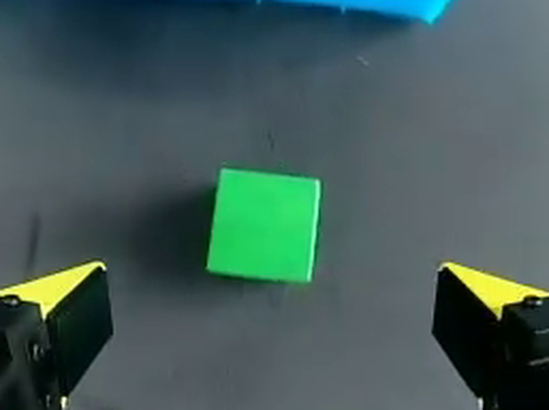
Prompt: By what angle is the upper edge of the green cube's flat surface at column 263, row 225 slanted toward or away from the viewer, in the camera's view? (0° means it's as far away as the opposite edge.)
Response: 4 degrees away

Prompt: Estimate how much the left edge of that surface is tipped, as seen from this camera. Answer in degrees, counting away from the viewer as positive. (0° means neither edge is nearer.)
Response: -3

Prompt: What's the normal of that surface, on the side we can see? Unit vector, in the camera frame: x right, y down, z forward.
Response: [0.08, -0.11, -0.99]

